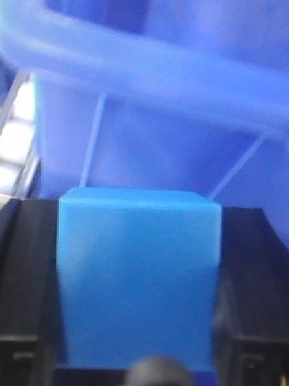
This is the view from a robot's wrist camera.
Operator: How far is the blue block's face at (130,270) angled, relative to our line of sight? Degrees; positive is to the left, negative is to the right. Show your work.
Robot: Normal (right, down, forward): x=0.08, y=0.24, z=-0.97
Result: -3
